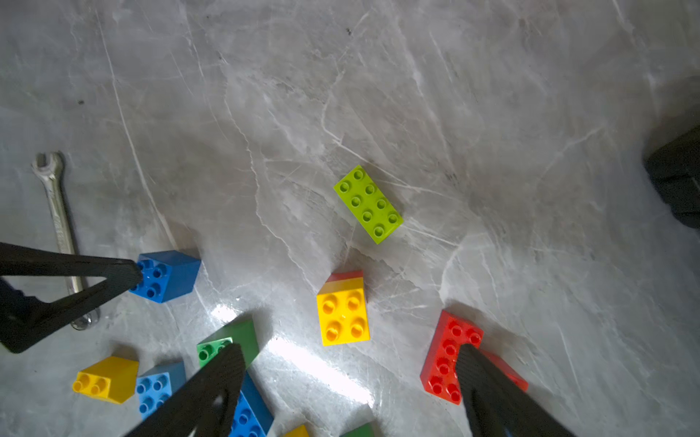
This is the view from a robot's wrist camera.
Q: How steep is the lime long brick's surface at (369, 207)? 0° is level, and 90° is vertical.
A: 3 deg
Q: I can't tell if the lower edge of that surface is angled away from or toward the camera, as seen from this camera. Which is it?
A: toward the camera
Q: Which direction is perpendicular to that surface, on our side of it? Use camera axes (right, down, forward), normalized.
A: [-0.05, -0.10, -0.99]
